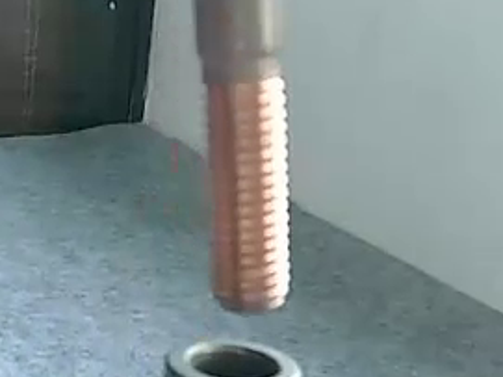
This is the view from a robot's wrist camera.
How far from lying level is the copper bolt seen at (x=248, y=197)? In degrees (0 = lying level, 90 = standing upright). 75 deg
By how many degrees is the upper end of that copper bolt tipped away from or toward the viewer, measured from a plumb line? 12 deg away from the viewer
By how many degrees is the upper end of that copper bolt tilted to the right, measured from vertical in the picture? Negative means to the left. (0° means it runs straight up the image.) 0
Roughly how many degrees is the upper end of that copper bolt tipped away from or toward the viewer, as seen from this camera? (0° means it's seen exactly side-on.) 7 deg toward the viewer
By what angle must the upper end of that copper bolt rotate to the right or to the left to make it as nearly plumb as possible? Turn it 9 deg to the right
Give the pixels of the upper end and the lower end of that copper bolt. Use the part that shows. (x=247, y=77) and (x=248, y=311)
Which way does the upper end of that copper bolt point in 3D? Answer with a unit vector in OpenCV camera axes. x=0.00, y=-0.99, z=-0.11
